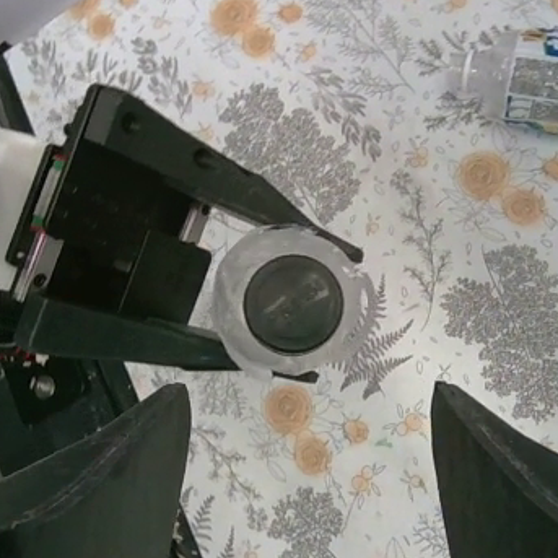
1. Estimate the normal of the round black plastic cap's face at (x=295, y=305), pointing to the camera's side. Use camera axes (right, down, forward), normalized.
(-0.04, -0.25, -0.97)
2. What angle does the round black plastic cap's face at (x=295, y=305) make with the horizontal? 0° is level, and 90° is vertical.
16°
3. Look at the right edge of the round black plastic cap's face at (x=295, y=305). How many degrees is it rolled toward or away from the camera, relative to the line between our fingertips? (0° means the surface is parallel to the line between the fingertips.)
1° away from the camera
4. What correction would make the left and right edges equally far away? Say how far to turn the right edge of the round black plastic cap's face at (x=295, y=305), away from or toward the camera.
Turn it 1° away from the camera
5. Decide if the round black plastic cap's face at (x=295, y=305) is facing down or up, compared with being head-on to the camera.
Up
